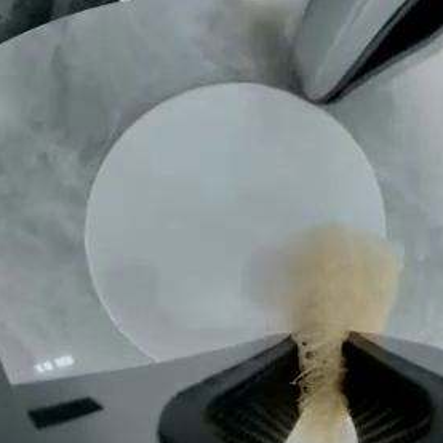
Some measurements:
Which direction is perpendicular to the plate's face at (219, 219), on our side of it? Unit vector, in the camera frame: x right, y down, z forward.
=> x=0.00, y=0.05, z=-1.00
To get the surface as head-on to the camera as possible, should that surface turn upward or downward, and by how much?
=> turn it up by 3 deg
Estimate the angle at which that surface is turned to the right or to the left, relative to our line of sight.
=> 0 deg
